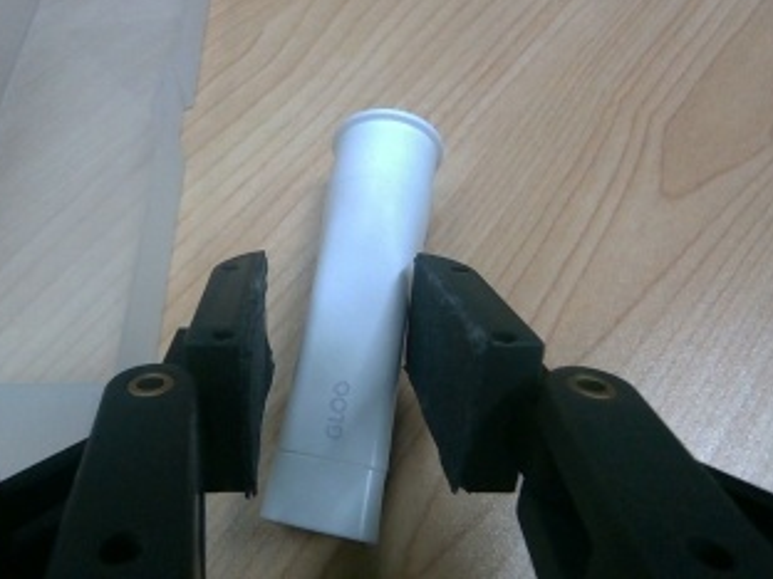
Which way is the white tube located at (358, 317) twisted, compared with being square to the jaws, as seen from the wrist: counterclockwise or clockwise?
clockwise

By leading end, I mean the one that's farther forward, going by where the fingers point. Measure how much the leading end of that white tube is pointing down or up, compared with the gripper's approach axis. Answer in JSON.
{"direction": "up", "degrees": 46}

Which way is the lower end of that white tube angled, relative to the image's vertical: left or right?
left

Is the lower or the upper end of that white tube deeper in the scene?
upper

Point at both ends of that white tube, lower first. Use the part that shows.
(319, 531) and (395, 110)

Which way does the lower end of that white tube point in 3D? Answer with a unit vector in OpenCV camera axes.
x=-0.14, y=0.88, z=-0.45

